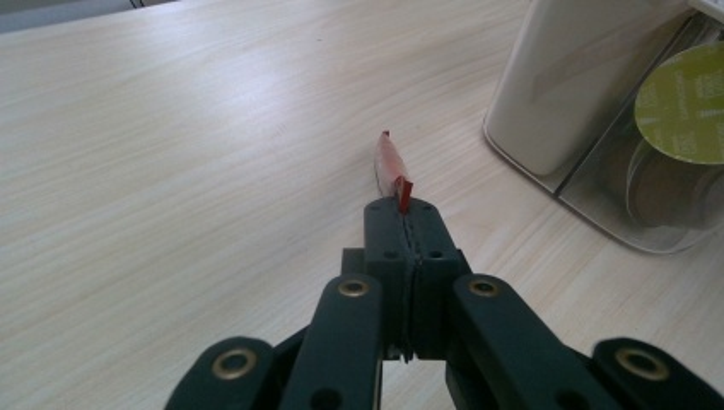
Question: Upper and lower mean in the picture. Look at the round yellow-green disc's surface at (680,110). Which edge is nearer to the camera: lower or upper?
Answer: upper

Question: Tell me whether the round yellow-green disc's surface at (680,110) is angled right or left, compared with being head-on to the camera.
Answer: left

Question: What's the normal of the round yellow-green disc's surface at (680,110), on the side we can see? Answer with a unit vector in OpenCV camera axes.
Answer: (-0.71, 0.51, -0.49)

